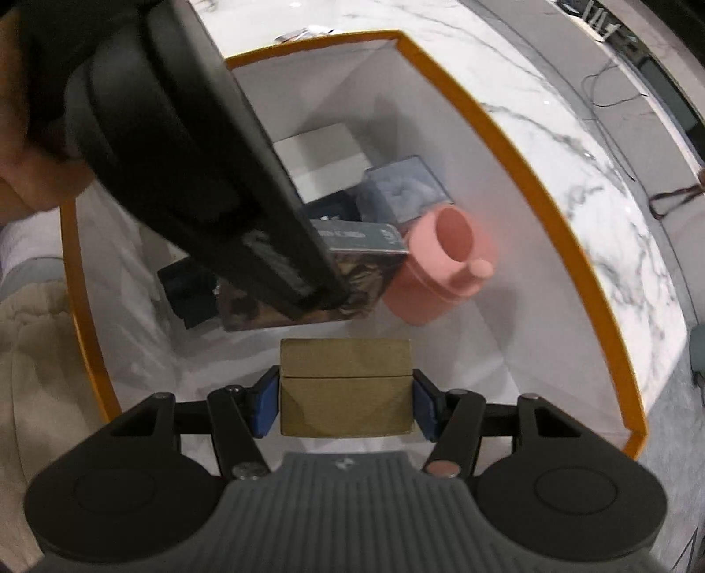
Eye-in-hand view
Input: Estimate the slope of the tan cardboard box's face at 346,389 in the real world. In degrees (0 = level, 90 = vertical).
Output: 6 degrees
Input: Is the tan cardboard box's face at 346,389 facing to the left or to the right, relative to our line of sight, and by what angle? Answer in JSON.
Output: {"direction": "right", "degrees": 3}
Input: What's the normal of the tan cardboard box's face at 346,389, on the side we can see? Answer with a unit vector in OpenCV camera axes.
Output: x=0.07, y=-0.32, z=-0.95
